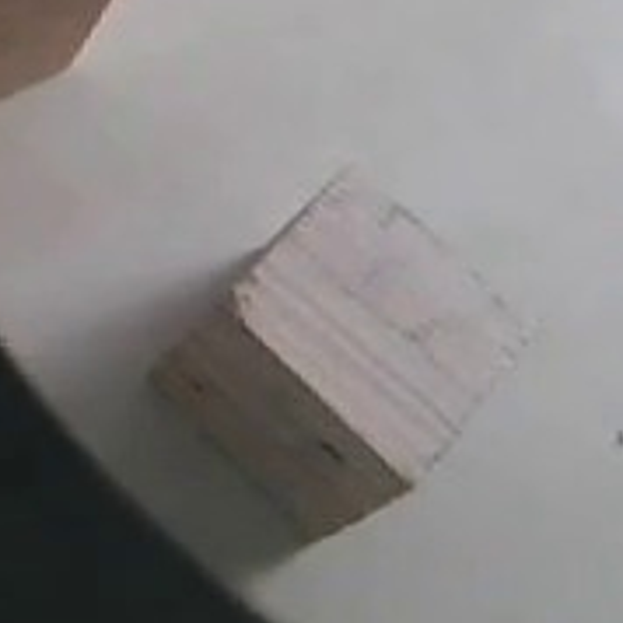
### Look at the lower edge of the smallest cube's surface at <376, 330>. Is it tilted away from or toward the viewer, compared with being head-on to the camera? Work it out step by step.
Normal (right, down, forward): (0.36, -0.35, -0.87)
Result: toward

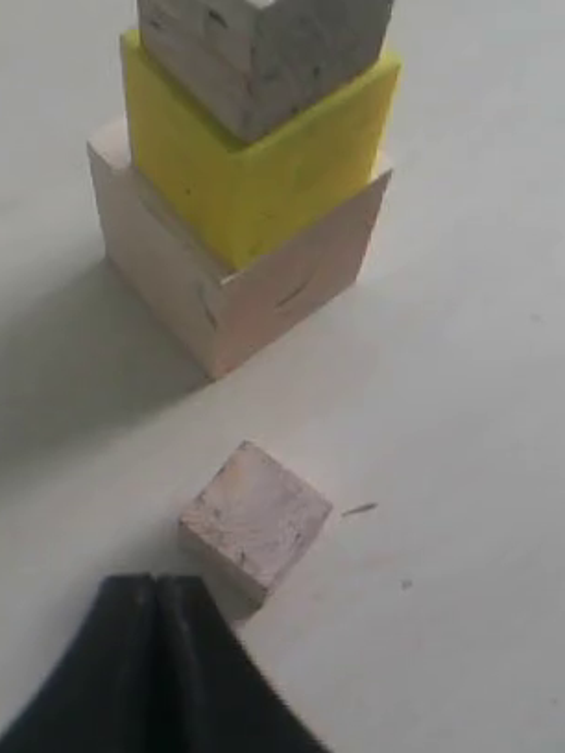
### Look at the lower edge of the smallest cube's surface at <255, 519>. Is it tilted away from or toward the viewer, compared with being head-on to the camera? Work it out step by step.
Normal (right, down, forward): (0.09, -0.41, -0.91)
Result: toward

